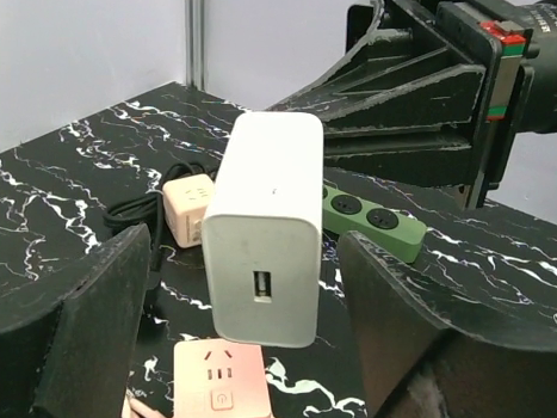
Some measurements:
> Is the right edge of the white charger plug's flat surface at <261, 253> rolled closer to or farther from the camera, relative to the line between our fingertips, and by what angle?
9° closer to the camera.
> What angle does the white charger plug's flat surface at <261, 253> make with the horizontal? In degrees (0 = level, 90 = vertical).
89°.
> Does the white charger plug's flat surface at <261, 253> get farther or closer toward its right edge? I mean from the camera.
Closer.
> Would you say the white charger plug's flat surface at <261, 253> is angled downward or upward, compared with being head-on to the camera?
Downward.
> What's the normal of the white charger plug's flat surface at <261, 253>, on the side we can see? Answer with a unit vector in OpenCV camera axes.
[-0.11, 0.59, -0.80]
